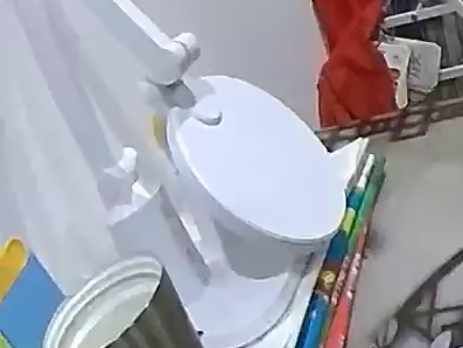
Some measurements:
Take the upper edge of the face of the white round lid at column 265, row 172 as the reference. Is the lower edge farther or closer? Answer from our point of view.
closer
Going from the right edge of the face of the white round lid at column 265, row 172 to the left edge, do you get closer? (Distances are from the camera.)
yes
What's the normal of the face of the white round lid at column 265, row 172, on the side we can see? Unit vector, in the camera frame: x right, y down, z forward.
x=0.50, y=-0.66, z=-0.56
